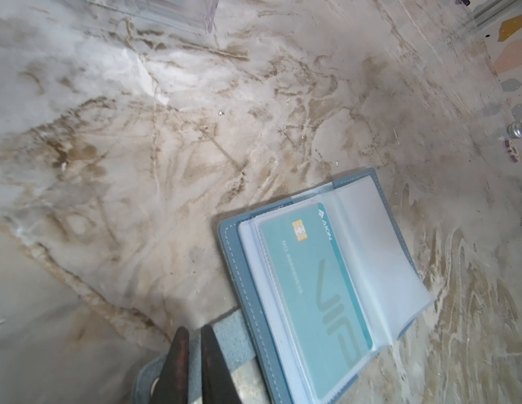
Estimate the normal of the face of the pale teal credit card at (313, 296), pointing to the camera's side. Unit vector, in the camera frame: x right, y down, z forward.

(0.63, -0.26, -0.73)

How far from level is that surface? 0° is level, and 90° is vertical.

1 deg

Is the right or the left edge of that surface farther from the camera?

The right edge

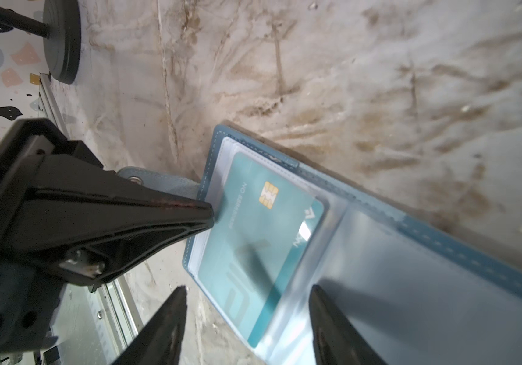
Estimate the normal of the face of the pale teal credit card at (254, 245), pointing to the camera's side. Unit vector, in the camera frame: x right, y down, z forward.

(-0.56, 0.06, -0.82)

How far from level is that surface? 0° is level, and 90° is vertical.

1 deg

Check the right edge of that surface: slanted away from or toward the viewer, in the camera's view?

Toward the viewer

